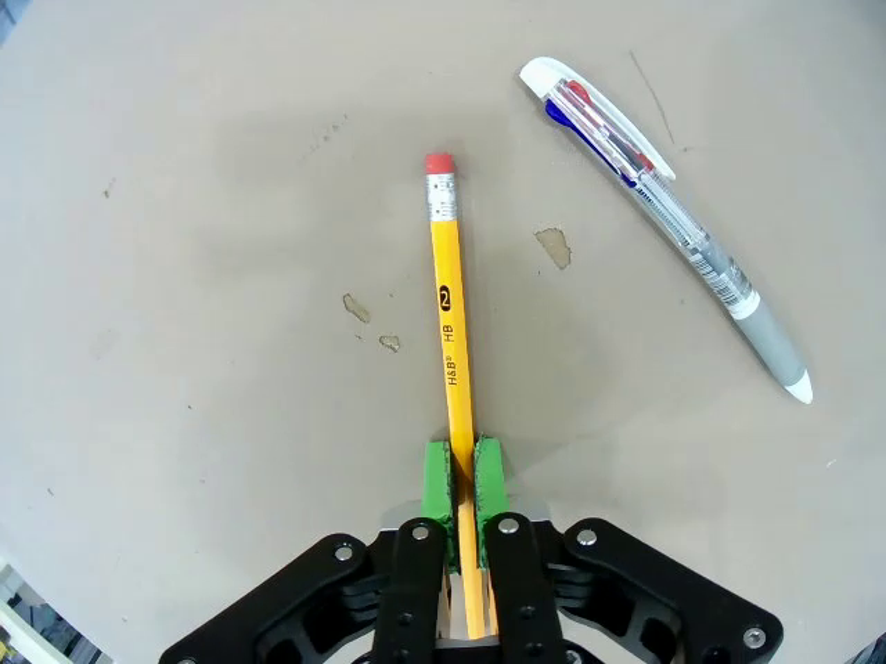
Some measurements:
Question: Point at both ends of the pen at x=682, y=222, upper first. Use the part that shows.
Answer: x=531, y=60 and x=806, y=405

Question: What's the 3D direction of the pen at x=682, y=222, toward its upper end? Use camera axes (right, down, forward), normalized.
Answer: (-0.73, -0.66, -0.20)

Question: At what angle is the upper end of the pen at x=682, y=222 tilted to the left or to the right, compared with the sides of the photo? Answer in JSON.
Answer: {"direction": "left", "degrees": 39}

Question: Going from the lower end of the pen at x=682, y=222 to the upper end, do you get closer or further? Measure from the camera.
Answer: Closer

